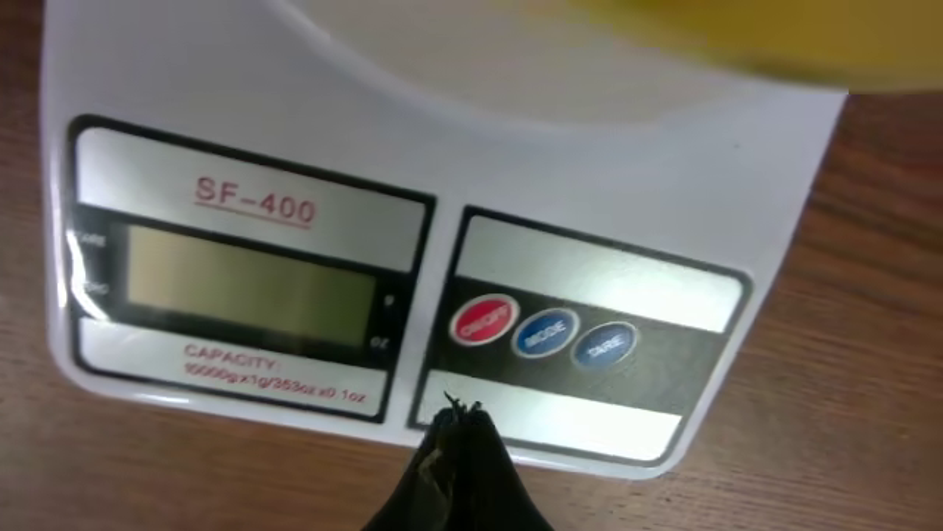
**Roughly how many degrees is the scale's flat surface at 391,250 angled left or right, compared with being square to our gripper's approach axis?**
right by 4°

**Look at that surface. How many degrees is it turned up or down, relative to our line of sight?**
down by 17°

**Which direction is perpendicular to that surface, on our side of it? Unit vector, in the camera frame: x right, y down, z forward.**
(0.07, 0.33, -0.94)

